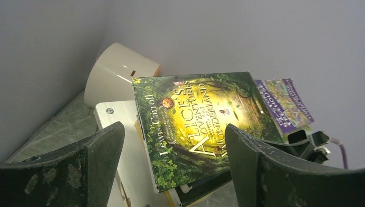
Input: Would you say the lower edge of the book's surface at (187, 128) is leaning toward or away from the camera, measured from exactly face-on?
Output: toward the camera
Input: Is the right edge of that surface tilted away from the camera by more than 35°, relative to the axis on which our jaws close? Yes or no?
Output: no
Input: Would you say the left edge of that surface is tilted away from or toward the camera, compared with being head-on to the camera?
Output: toward the camera
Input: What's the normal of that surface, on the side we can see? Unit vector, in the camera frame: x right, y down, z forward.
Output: x=0.28, y=-0.44, z=-0.85
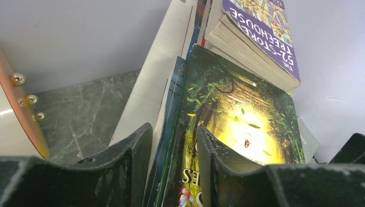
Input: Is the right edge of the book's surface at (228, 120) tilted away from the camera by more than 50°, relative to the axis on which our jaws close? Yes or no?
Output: no
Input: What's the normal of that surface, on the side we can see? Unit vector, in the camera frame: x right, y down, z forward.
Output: x=0.46, y=-0.44, z=-0.77
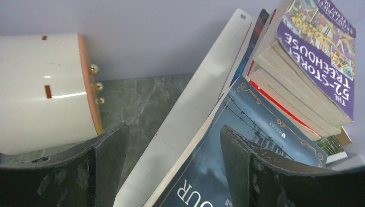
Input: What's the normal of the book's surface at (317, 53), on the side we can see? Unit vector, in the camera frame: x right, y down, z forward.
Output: x=0.40, y=-0.32, z=-0.86
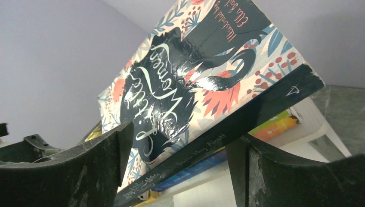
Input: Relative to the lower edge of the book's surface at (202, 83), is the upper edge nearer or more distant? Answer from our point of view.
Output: more distant
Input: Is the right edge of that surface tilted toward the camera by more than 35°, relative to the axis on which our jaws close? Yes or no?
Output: yes
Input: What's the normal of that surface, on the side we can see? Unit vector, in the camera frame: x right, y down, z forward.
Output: x=-0.72, y=-0.24, z=-0.64
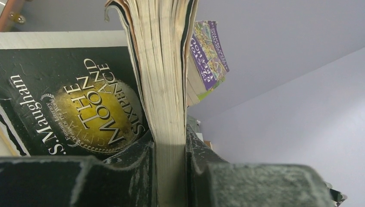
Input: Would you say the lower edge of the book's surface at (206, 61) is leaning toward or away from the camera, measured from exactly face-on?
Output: toward the camera
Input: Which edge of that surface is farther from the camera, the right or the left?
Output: the right edge
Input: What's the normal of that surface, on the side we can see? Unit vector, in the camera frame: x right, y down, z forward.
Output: x=0.81, y=-0.29, z=-0.51
